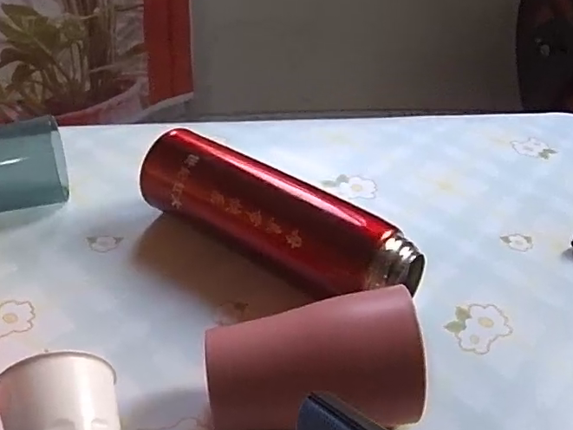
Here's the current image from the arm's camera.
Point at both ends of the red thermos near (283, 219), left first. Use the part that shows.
(145, 155) and (418, 286)

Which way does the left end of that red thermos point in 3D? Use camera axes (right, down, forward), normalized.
(-0.80, -0.37, 0.47)

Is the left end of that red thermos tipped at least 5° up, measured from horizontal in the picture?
Yes.

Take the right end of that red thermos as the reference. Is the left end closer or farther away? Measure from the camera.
Farther away.

